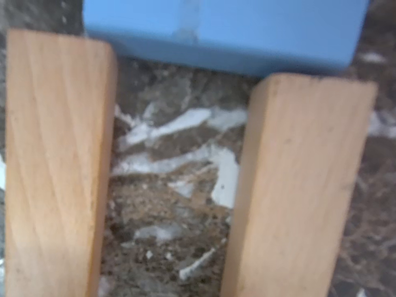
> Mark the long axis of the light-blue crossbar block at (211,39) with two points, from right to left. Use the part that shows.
(355,49) and (84,31)
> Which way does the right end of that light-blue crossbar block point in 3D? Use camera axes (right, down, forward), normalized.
x=0.99, y=0.11, z=0.08
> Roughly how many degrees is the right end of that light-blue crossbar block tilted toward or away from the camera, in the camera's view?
5° away from the camera
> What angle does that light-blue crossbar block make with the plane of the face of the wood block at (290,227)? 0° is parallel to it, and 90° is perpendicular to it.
2°
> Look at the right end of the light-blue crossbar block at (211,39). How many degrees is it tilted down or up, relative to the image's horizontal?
4° down
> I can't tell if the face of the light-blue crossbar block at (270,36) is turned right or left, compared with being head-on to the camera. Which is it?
right
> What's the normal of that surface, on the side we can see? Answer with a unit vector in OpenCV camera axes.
x=0.10, y=-0.06, z=-0.99
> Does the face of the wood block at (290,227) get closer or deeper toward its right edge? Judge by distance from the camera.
deeper
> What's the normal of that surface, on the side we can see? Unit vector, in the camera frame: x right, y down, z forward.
x=0.13, y=-0.07, z=-0.99
